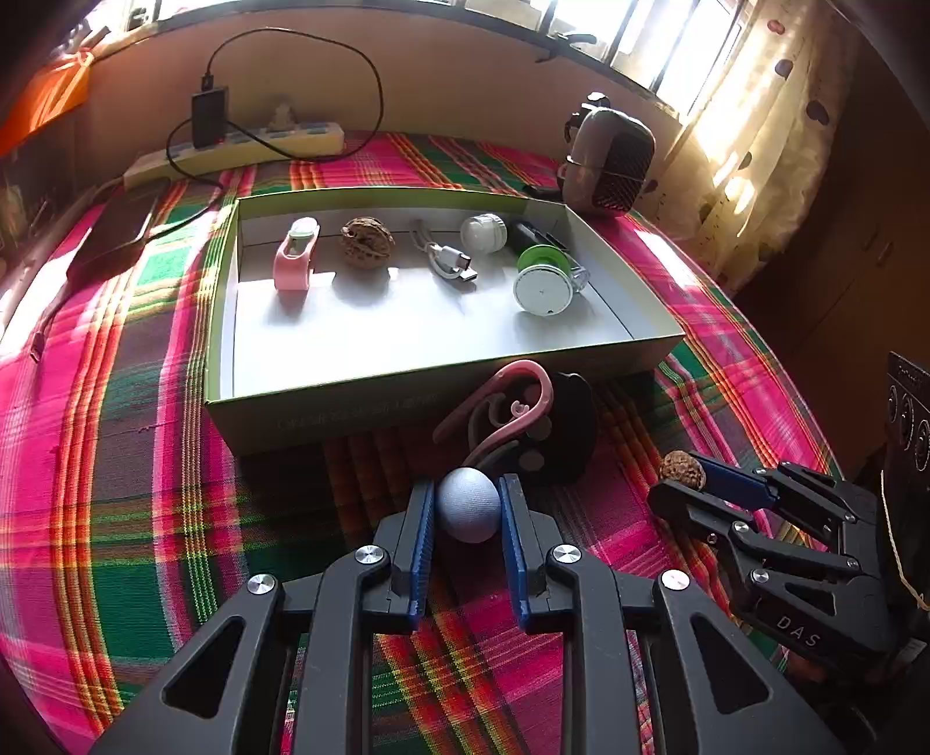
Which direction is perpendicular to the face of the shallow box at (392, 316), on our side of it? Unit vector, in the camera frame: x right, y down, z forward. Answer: (0.27, -0.59, -0.76)
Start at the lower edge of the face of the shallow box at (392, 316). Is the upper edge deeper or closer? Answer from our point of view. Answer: deeper
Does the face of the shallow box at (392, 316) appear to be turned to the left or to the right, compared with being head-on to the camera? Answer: right
